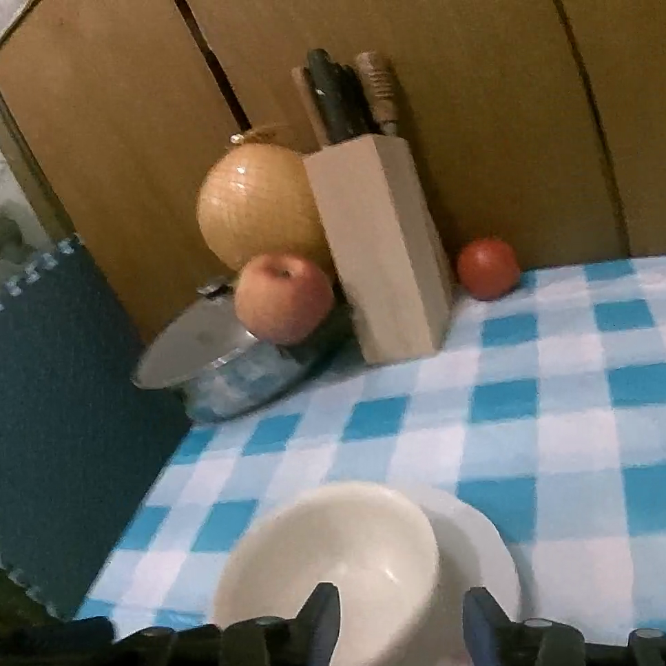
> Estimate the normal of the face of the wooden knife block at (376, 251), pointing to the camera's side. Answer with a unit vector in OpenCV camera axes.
[-0.37, 0.31, -0.87]
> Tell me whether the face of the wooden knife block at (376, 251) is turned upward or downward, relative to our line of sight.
Downward.
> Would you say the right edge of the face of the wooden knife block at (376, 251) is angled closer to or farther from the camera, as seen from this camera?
Closer to the camera.
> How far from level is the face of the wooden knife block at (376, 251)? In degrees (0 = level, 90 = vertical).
77 degrees.
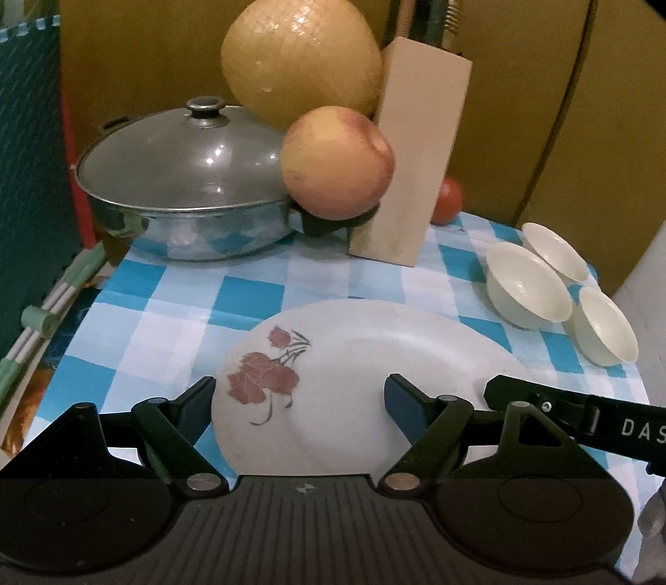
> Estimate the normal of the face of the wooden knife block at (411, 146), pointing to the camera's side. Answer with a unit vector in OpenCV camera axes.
[0.01, 0.54, -0.84]
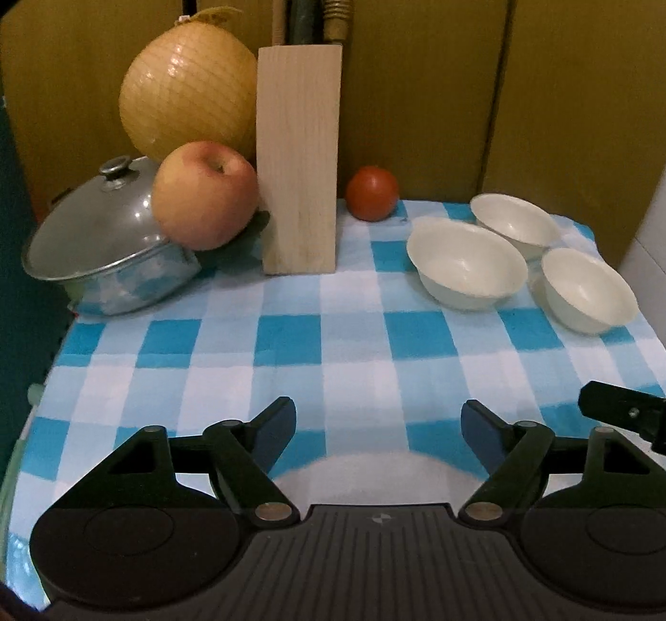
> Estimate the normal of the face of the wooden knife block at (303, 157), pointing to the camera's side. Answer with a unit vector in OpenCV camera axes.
[0.05, 0.53, -0.85]
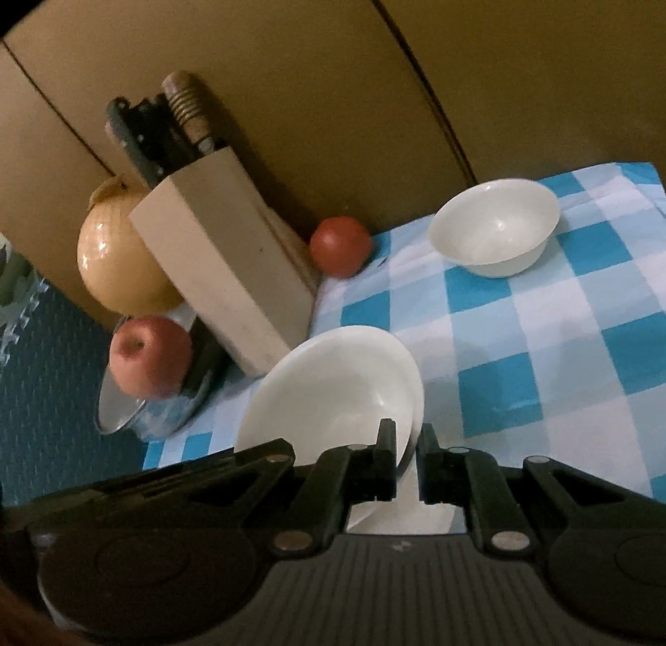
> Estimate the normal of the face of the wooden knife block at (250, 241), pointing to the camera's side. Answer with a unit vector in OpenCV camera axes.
[0.83, -0.28, -0.49]
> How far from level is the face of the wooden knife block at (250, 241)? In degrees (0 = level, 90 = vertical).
90 degrees.
